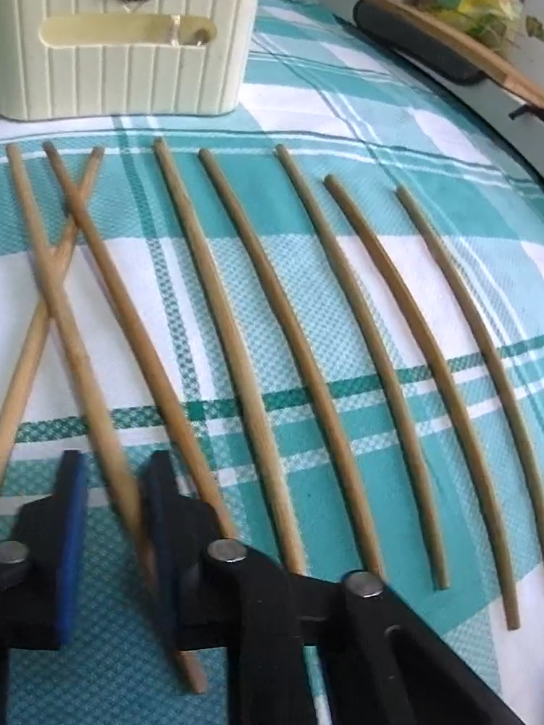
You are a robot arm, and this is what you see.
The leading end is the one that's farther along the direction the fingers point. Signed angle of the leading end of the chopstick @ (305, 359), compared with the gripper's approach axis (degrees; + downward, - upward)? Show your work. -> Ends: upper (201, 149); lower (378, 580)
Axis, lower to upper (right, down, forward): (-0.32, -0.84, 0.44)
Fingers: (-0.35, -0.28, 0.89)
Result: -41
